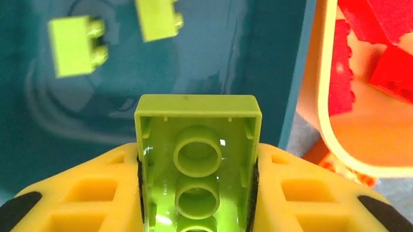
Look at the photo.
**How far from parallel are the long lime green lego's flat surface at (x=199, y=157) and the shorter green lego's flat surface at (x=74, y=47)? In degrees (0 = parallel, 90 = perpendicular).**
13 degrees

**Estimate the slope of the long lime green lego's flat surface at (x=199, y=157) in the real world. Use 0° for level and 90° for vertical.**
12 degrees

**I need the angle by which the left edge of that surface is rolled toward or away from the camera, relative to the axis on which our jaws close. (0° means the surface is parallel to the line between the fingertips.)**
1 degree toward the camera

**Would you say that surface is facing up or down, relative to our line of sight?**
down

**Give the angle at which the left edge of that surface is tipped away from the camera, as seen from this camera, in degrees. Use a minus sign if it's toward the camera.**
-1

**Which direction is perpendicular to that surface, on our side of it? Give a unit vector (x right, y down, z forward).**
(0.04, 0.42, -0.90)

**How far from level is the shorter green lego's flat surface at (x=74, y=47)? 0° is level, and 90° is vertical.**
1 degree

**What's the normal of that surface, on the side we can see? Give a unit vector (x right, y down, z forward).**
(0.23, 0.32, -0.92)

